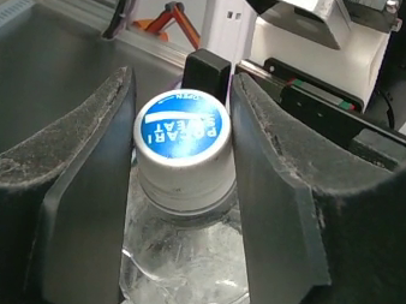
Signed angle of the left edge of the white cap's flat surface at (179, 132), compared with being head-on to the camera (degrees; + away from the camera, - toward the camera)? 6
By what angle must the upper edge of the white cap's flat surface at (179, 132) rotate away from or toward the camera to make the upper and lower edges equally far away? Turn it toward the camera by 34°
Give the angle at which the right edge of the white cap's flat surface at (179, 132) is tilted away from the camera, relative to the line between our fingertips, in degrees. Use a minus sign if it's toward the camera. -5
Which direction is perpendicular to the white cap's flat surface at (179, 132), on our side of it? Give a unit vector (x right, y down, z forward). x=-0.06, y=-0.52, z=-0.85
